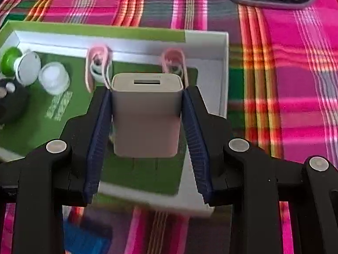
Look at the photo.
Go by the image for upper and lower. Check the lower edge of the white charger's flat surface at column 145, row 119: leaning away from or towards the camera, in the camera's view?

Away

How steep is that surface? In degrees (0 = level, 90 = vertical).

54 degrees

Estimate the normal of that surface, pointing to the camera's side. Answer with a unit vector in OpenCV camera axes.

x=0.06, y=0.47, z=-0.88

